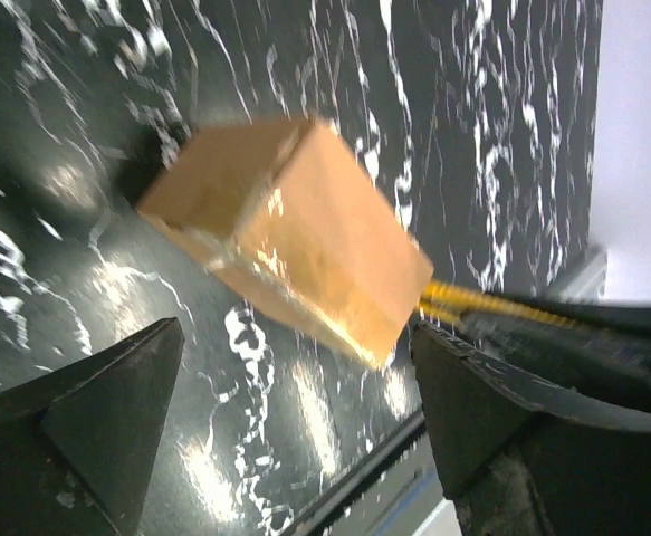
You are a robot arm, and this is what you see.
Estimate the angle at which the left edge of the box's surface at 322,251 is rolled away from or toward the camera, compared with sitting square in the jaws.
Toward by 38°.
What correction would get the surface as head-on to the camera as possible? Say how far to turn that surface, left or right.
Turn it left by 41°.
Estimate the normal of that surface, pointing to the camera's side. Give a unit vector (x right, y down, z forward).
(0.66, 0.18, -0.73)
